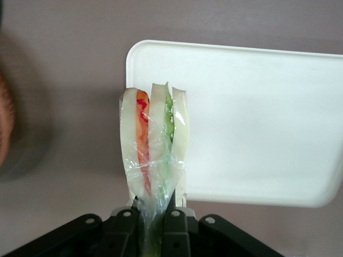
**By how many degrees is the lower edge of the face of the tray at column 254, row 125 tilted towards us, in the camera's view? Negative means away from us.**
-19

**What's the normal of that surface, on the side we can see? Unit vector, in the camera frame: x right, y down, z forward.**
x=-0.02, y=0.33, z=-0.94

